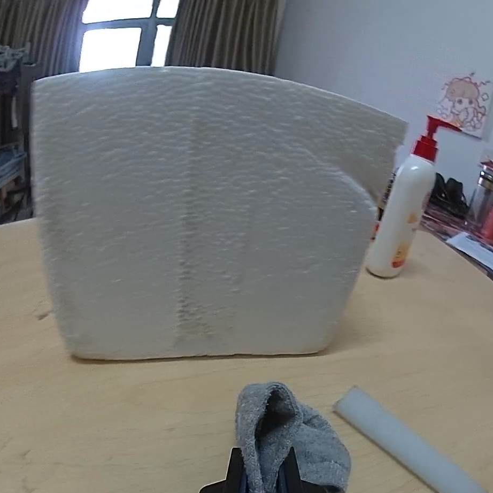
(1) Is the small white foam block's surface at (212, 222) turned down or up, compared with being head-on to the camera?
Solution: Down
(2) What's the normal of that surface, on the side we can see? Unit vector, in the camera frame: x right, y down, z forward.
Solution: (0.19, 0.42, -0.89)
